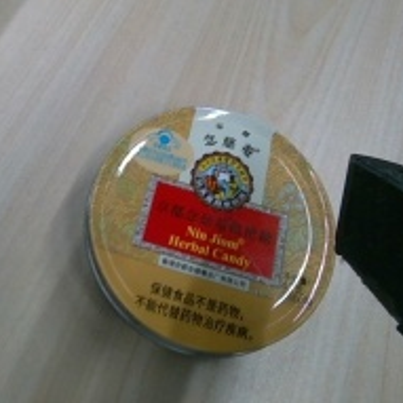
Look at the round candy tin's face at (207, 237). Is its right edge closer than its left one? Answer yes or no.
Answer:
No
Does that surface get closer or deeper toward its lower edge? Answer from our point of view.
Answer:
Closer
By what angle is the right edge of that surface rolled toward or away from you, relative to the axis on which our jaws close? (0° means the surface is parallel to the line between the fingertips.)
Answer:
5 degrees away
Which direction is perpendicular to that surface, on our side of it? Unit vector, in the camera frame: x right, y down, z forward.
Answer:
(0.25, -0.30, -0.92)
